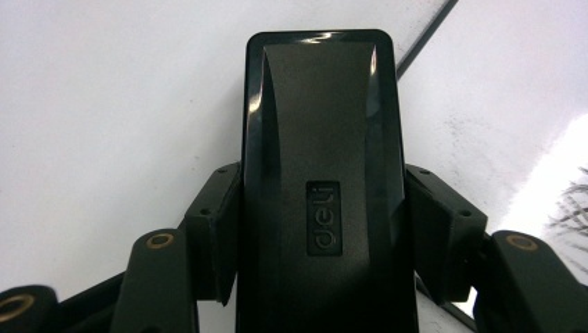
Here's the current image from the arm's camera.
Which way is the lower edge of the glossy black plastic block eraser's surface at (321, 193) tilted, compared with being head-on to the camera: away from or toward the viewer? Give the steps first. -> Normal (right, down, forward): x=-0.01, y=-0.27, z=-0.96
Result: toward
